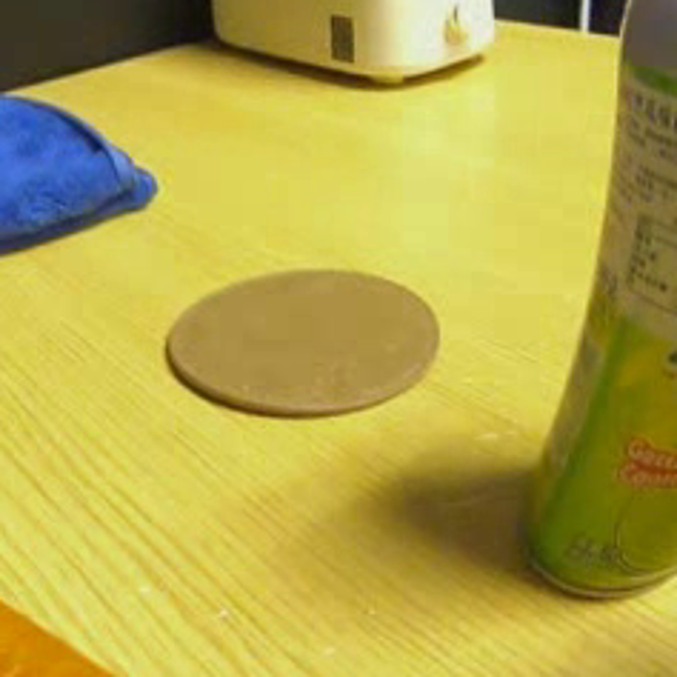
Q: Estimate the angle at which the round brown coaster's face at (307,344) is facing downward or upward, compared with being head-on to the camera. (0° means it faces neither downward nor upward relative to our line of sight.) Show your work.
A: Normal (right, down, forward): x=0.02, y=-0.85, z=-0.52
Result: Upward by 58°
